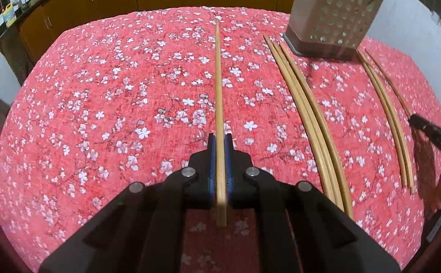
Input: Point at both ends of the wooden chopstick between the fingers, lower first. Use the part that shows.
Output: (222, 226) and (216, 18)
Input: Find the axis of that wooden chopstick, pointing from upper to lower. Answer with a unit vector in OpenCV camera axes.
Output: x=0.02, y=0.84, z=-0.54
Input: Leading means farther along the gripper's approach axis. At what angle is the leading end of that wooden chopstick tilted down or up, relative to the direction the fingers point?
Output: Up by 29 deg.
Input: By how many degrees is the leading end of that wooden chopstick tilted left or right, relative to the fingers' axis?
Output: Left by 1 deg.
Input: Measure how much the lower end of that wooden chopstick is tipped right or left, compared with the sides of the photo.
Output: Right by 2 deg.
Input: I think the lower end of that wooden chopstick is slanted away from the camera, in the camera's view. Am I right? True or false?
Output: False.
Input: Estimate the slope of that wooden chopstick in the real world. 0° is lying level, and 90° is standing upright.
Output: 7 deg.
